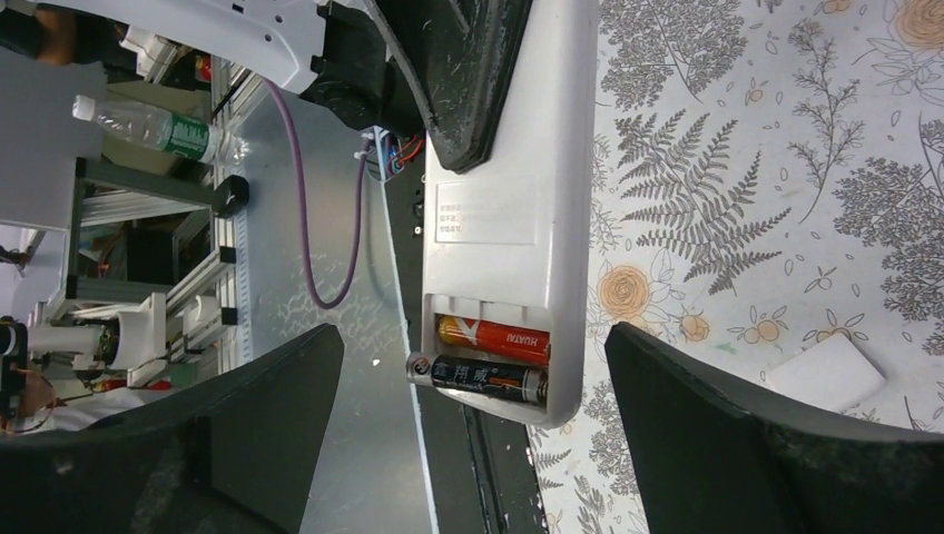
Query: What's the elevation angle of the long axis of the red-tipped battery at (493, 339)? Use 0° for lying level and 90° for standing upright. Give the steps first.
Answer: Ends: right (550, 350); left (437, 327)
Axis, left to right (right, down, forward): (0.76, 0.07, -0.64)
Up: (-0.65, -0.13, -0.75)
Result: 1 deg
